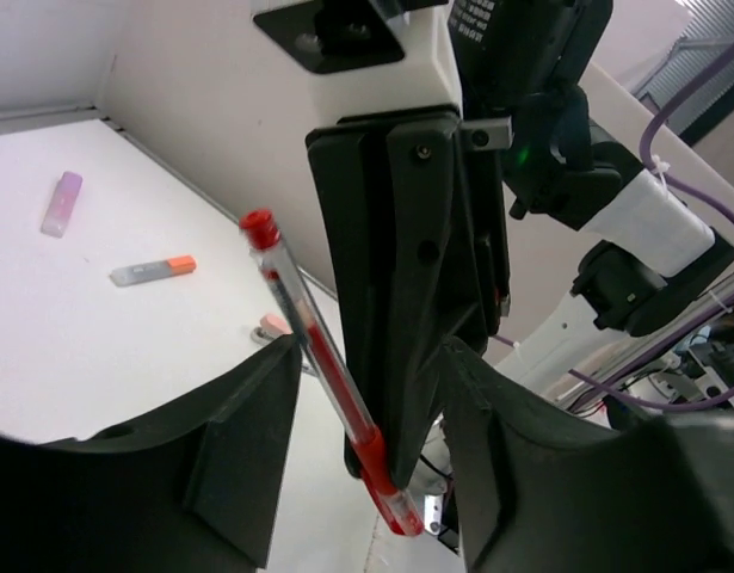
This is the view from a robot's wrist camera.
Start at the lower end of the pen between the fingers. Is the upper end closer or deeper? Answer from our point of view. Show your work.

Ends: upper column 255, row 210; lower column 410, row 539
Axis, lower to upper (right, down, forward): (-0.28, -0.79, -0.54)
Result: Closer.

